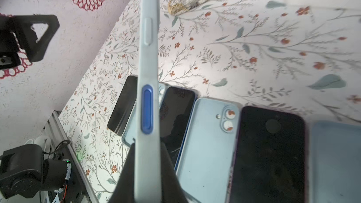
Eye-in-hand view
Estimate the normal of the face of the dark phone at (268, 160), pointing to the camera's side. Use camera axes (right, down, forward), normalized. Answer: x=-0.42, y=-0.29, z=-0.86
